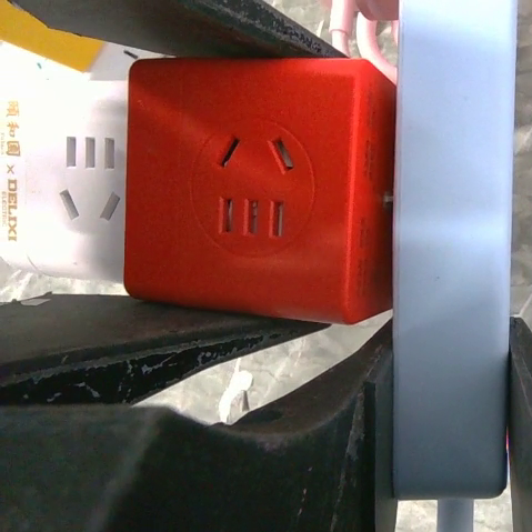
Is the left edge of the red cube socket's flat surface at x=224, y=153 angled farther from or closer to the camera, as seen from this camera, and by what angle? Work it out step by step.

Normal (right, down, forward): (-0.52, 0.06, -0.85)
Result: farther from the camera by 35°

